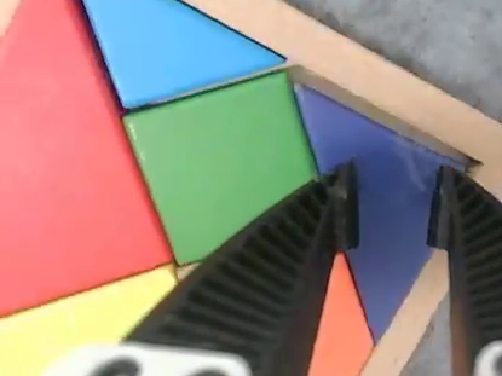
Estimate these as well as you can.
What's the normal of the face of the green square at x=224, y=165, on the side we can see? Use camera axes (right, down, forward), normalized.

(-0.03, 0.34, -0.94)

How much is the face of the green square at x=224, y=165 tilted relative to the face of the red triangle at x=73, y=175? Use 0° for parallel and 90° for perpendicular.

1°

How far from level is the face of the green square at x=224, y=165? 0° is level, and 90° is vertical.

2°

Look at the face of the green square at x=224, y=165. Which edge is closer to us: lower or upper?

upper

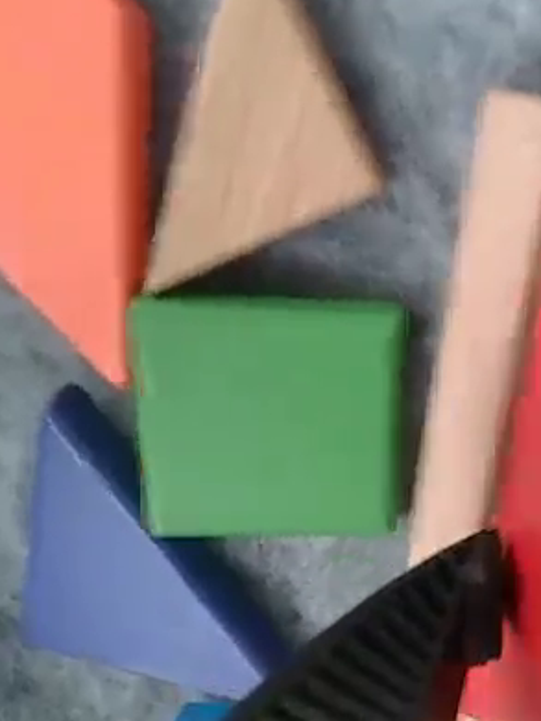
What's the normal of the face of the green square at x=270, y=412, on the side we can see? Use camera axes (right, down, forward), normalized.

(-0.19, 0.30, -0.93)

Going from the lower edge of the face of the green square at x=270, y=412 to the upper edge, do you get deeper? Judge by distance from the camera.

nope

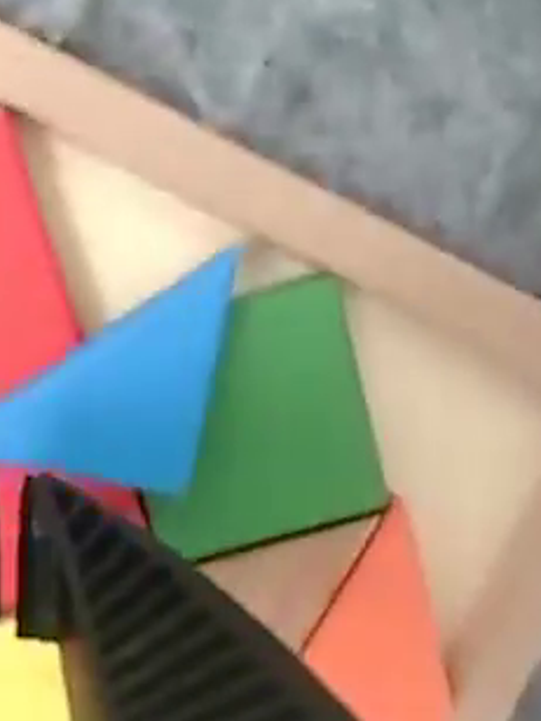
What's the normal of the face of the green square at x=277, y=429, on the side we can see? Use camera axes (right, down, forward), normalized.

(0.30, 0.12, -0.95)

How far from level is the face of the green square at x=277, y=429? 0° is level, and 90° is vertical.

2°

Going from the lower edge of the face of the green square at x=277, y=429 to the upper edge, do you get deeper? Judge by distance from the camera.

nope

